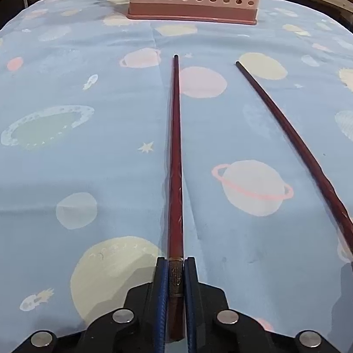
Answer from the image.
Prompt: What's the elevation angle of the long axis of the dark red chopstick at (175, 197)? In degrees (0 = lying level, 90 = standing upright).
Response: 1 degree.

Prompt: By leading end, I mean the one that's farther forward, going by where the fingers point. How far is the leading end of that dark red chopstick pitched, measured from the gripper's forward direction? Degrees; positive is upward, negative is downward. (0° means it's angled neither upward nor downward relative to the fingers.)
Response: 42

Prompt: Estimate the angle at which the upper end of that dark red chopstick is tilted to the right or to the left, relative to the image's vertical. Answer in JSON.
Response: {"direction": "none", "degrees": 0}

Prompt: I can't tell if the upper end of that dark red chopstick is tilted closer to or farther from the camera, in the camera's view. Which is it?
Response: Farther.

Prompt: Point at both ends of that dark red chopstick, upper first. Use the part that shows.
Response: (175, 54) and (175, 340)

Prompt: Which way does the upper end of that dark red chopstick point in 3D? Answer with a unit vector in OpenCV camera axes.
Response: (0.00, -0.80, 0.60)

